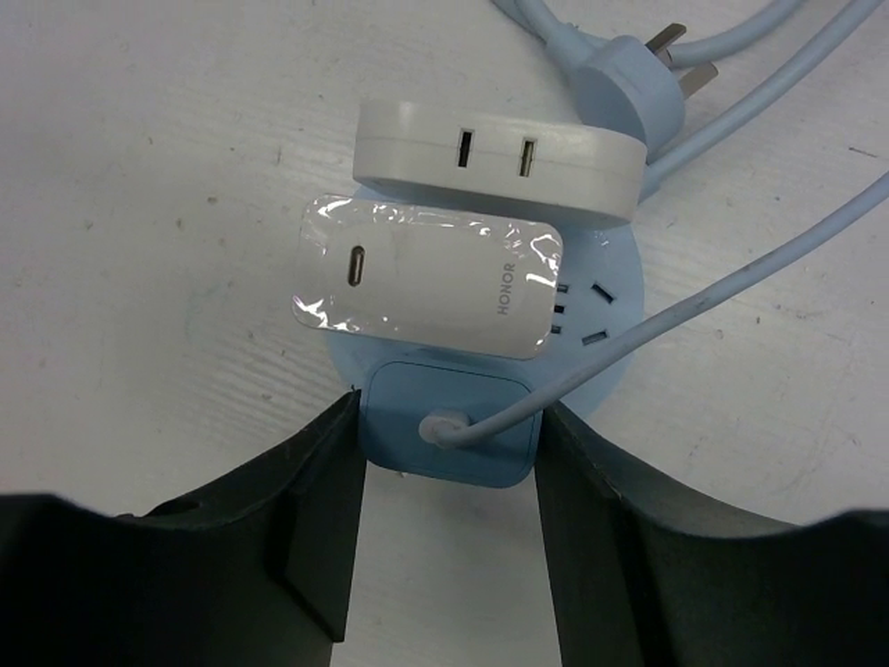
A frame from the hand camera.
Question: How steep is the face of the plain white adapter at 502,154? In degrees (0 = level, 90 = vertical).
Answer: 7°

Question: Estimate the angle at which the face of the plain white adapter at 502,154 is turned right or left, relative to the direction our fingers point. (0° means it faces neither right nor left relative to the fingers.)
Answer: 7° left

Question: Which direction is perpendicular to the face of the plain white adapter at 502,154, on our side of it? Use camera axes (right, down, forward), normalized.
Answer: (-0.11, 0.14, -0.98)

